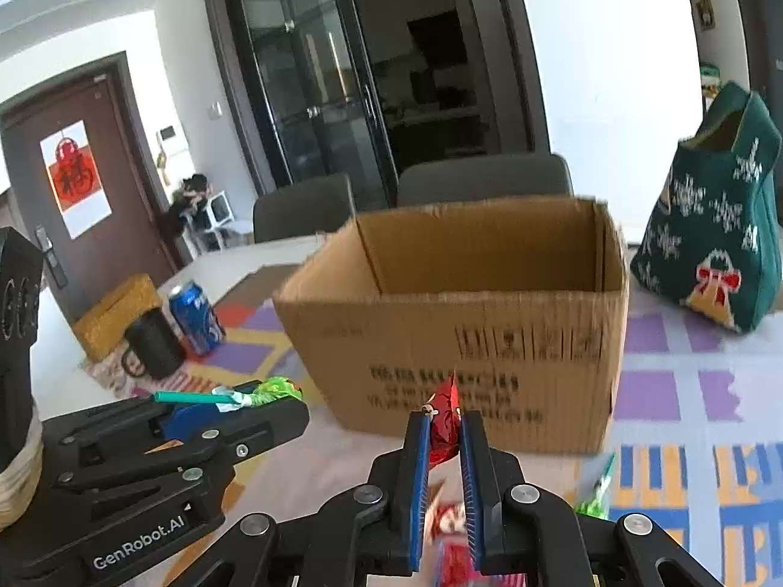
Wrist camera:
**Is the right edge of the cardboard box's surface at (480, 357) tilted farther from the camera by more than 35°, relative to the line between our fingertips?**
No.

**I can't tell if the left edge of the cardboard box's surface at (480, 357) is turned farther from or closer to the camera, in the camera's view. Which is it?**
Farther from the camera.

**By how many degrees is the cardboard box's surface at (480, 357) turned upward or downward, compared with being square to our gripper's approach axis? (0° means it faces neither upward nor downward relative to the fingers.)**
Downward by 26°.

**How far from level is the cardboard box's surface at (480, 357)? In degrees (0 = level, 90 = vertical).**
88°.

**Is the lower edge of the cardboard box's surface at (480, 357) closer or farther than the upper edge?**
Farther.

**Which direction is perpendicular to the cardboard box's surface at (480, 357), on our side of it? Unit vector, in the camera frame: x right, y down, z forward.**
(-0.37, 0.57, -0.73)

